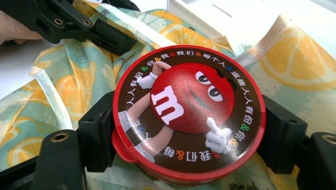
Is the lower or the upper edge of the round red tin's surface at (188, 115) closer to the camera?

lower

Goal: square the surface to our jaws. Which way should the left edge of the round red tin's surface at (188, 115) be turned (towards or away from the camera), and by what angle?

turn it 2° towards the camera

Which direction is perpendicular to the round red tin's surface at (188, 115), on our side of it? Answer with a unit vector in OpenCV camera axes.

[-0.02, -0.48, -0.88]

